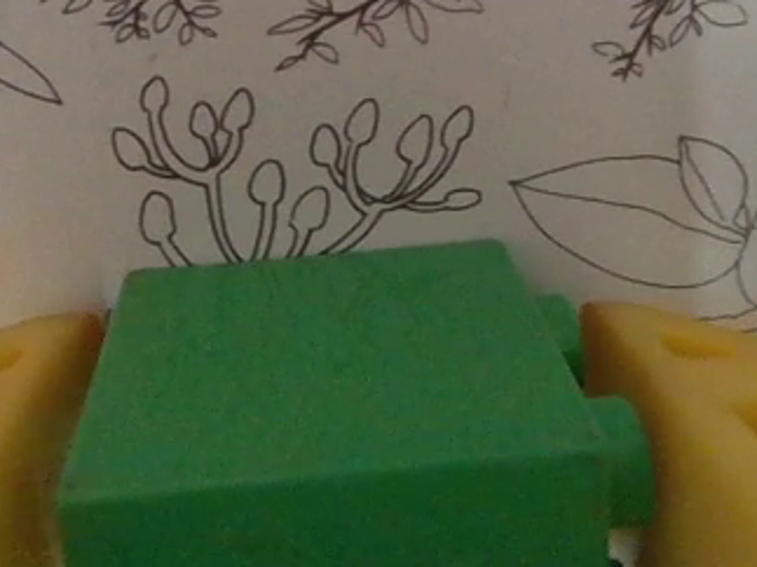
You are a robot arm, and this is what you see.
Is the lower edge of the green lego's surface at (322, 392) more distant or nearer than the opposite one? Nearer
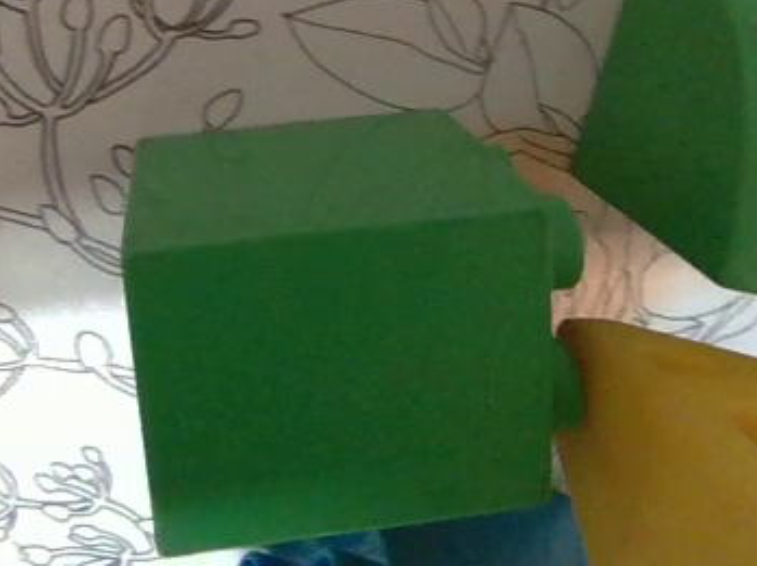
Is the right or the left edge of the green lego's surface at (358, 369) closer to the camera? The left edge
